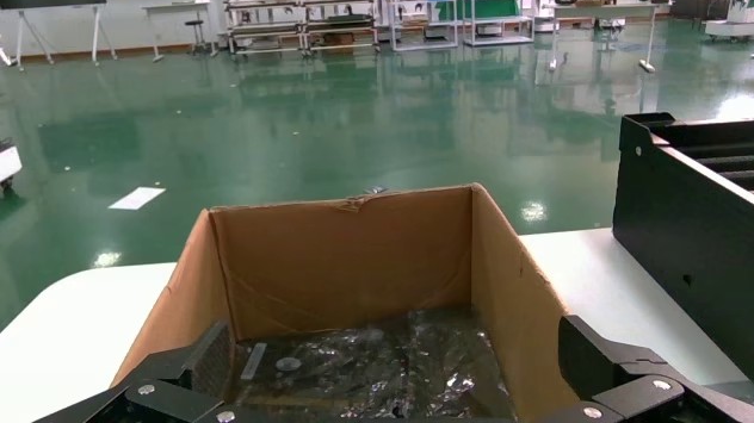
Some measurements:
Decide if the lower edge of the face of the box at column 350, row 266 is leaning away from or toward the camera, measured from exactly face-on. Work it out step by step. Normal (right, down, forward): (0.07, 0.49, -0.87)
Result: away
